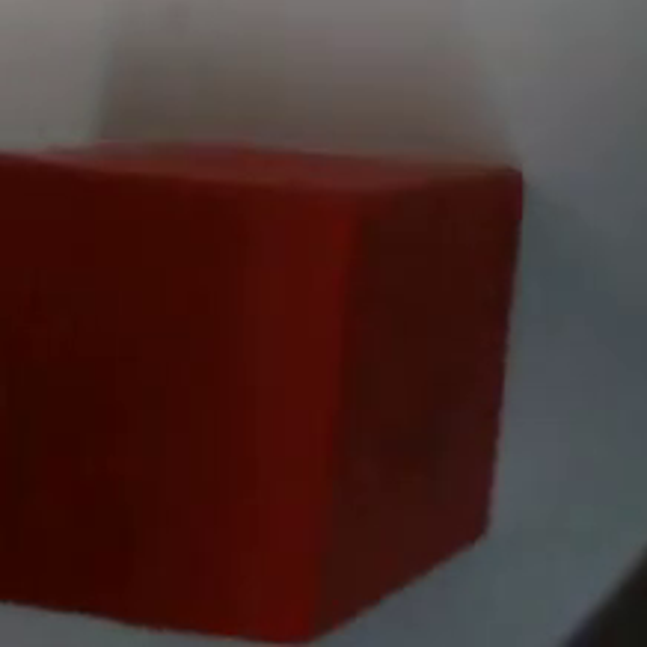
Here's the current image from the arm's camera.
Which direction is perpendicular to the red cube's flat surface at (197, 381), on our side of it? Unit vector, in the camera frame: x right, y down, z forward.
[-0.45, 0.05, -0.89]

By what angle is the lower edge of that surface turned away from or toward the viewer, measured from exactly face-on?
away by 5°

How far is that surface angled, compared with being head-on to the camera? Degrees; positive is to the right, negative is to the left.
-30

